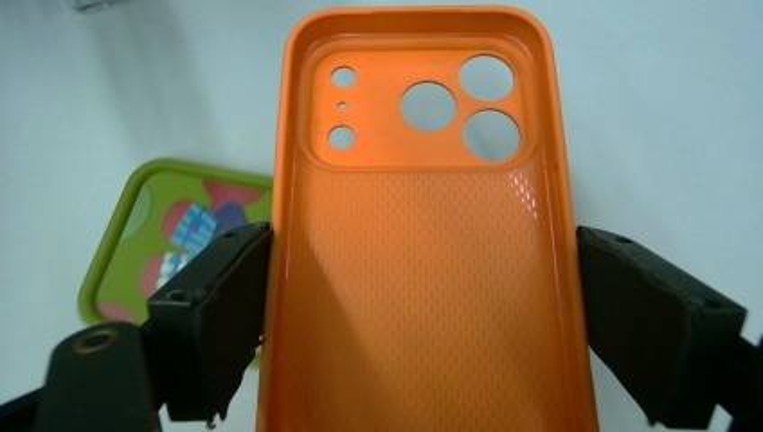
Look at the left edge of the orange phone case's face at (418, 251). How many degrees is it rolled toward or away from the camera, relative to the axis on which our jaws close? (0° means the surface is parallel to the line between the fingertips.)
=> 2° away.
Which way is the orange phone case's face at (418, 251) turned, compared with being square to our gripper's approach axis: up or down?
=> Up.
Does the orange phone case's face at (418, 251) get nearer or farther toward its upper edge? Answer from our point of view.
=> Farther.
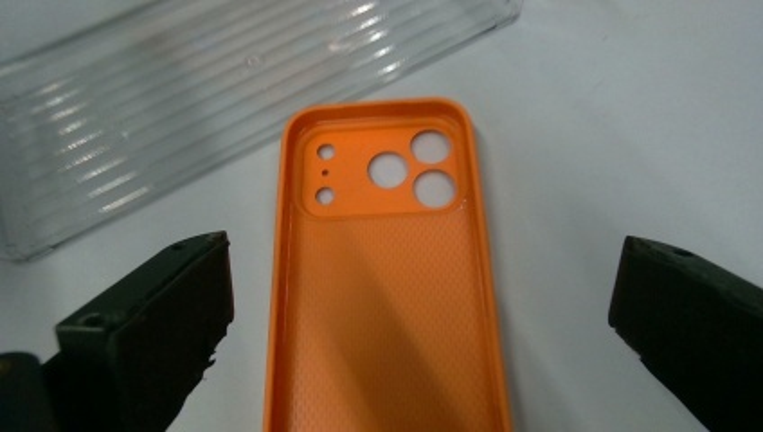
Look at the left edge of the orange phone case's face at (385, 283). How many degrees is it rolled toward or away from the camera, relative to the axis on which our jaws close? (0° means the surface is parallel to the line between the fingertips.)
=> 5° away.
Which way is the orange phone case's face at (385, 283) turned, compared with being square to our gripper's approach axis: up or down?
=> Up.
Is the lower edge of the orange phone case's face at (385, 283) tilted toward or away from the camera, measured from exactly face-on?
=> Toward.
